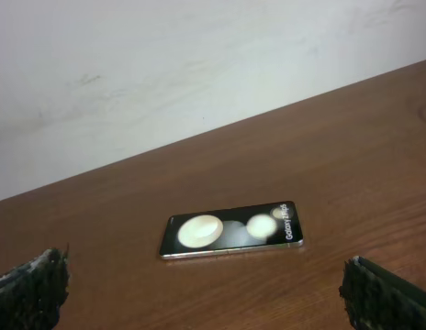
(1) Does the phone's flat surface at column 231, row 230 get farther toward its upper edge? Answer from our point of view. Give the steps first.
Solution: Normal (right, down, forward): (-0.23, -0.84, -0.50)
Result: Yes
